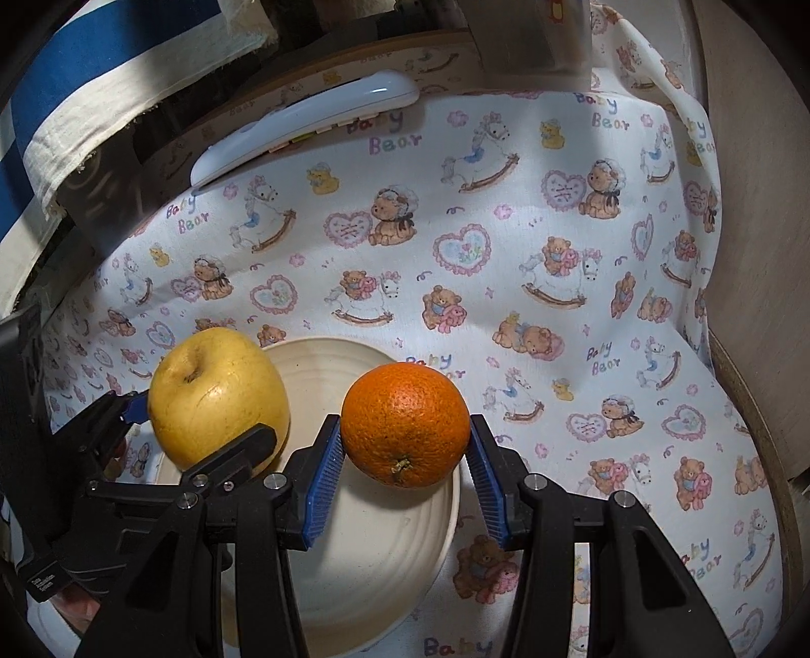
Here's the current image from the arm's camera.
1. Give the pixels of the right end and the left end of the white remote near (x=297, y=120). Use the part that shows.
(x=417, y=86) and (x=187, y=178)
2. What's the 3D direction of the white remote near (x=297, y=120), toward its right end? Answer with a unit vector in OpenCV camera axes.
x=0.97, y=-0.12, z=-0.21
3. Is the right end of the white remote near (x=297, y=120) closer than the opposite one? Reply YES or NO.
YES
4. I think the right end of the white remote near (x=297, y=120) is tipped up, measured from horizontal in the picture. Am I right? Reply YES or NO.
YES
